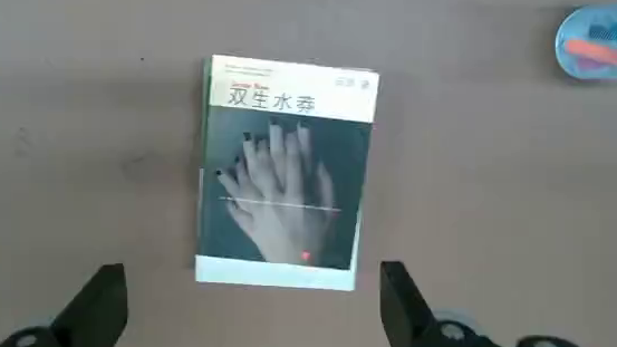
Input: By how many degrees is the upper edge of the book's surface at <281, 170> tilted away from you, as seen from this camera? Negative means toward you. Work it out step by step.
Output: Normal (right, down, forward): [0.06, 0.30, -0.95]
Result: -17
